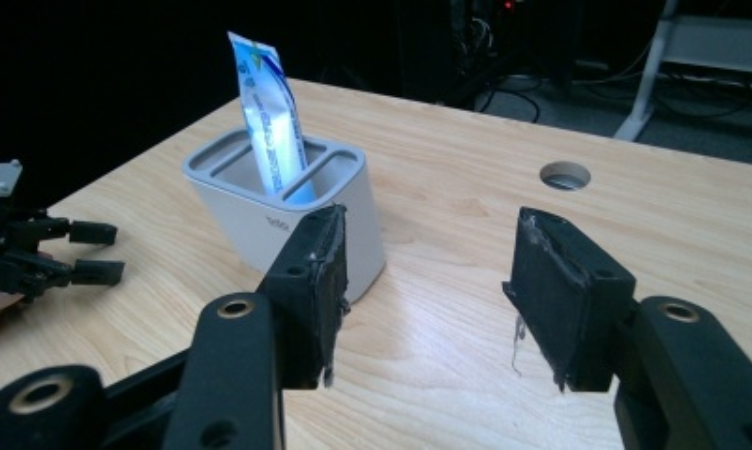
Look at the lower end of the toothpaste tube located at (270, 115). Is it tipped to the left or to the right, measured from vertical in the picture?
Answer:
to the right
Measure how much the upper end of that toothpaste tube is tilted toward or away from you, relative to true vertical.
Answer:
away from me by 31 degrees
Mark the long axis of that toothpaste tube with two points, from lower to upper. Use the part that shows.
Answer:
(288, 192) and (251, 30)
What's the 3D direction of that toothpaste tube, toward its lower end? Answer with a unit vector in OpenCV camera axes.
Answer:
x=0.19, y=0.97, z=0.17
